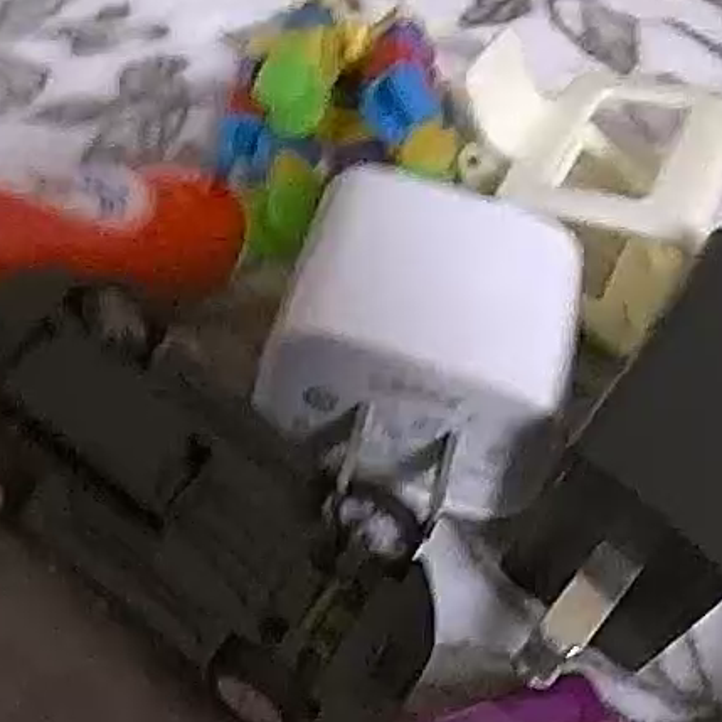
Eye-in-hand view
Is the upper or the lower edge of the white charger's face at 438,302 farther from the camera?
upper
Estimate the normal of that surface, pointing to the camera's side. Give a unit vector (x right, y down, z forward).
x=0.16, y=-0.67, z=-0.73
